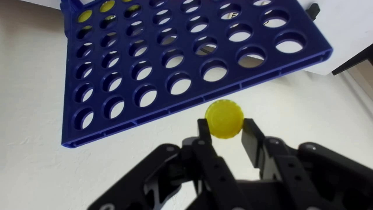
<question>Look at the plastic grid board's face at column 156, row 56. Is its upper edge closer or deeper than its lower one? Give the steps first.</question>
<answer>Normal (right, down, forward): (-0.30, -0.40, -0.87)
Result: deeper</answer>
